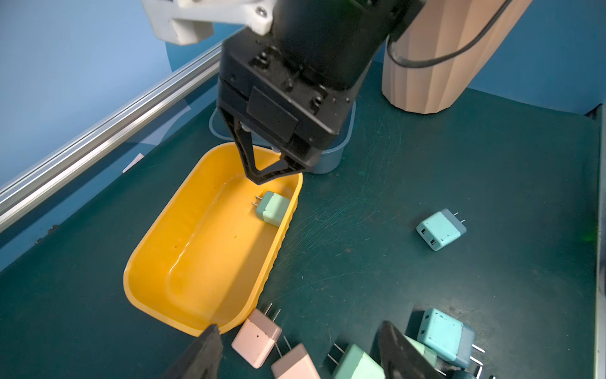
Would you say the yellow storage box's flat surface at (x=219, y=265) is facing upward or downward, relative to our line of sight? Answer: Upward
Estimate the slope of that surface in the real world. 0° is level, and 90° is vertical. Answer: 1°
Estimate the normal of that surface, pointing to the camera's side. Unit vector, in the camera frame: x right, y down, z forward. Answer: x=-0.01, y=-0.54, z=-0.84
